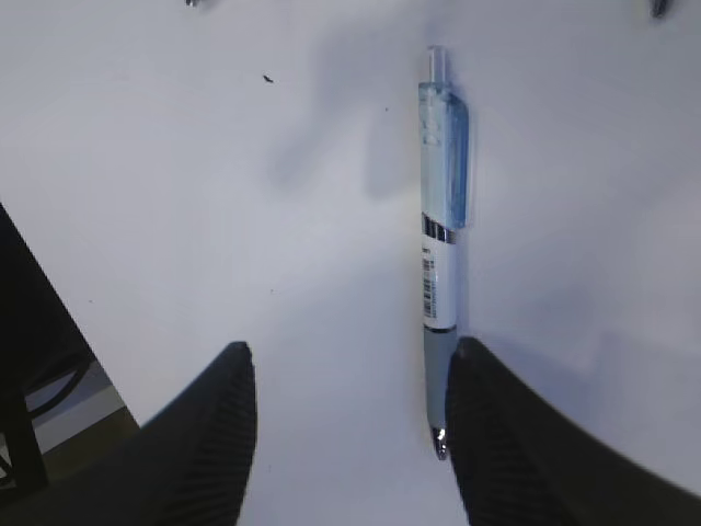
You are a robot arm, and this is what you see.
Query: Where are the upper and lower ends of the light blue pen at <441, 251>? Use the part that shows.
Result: <448, 45> and <436, 459>
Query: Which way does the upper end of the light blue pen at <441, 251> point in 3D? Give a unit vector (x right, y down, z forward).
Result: [-0.01, -0.96, -0.29]
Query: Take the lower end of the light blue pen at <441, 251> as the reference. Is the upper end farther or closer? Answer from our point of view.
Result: Closer
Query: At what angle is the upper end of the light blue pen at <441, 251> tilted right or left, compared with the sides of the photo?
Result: 2° right
